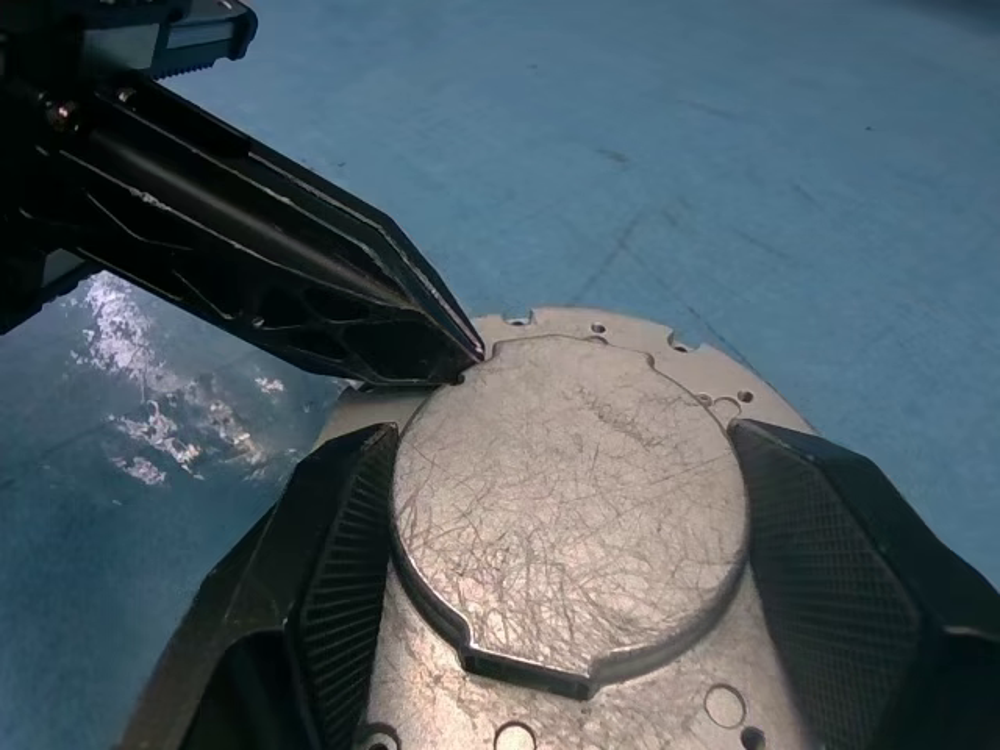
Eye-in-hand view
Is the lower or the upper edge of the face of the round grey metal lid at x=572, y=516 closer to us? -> the lower edge
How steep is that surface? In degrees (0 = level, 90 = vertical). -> 2 degrees
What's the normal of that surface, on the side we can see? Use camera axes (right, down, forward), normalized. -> (0.00, -0.66, -0.75)
